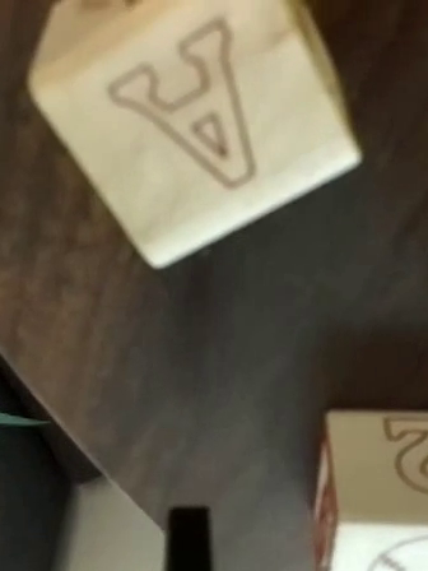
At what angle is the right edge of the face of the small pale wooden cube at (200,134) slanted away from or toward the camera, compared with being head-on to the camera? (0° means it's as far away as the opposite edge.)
2 degrees toward

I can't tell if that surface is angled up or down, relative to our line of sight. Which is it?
Down

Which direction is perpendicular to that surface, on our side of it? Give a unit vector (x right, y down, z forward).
(-0.02, 0.53, -0.85)

